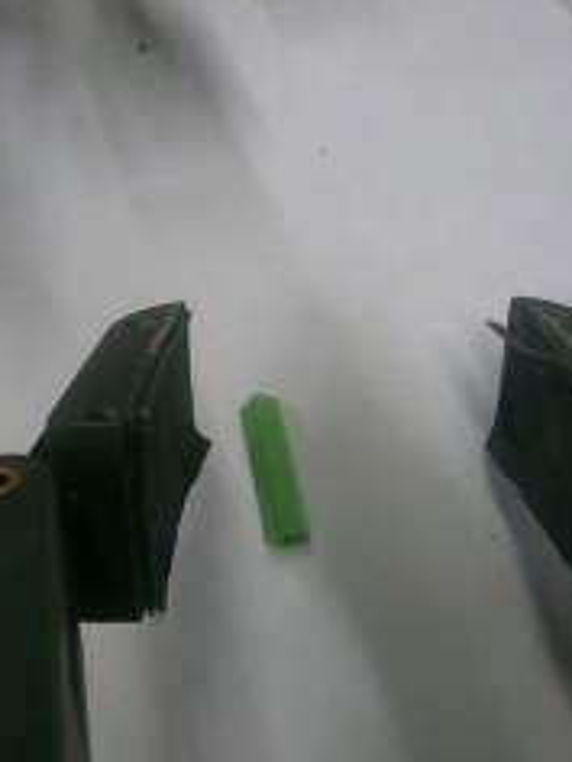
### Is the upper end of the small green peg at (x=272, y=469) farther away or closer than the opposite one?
Farther away.

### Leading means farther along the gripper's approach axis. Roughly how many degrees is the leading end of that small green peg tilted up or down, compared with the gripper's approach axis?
38° up.

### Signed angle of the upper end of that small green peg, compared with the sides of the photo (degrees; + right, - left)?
-13

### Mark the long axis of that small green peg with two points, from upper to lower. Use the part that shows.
(x=255, y=395) and (x=290, y=545)

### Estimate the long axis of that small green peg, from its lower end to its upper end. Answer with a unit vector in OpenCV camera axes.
[-0.22, -0.82, 0.53]

